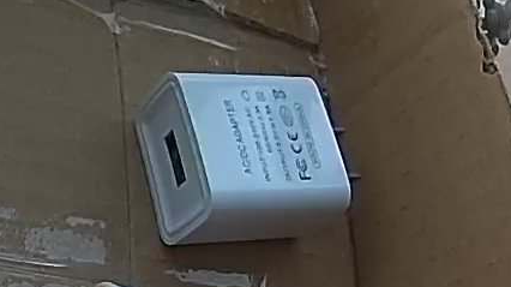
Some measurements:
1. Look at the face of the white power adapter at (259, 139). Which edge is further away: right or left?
right
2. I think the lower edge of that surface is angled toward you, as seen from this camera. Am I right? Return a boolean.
true
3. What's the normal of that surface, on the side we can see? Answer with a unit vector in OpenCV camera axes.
x=0.57, y=-0.46, z=-0.68
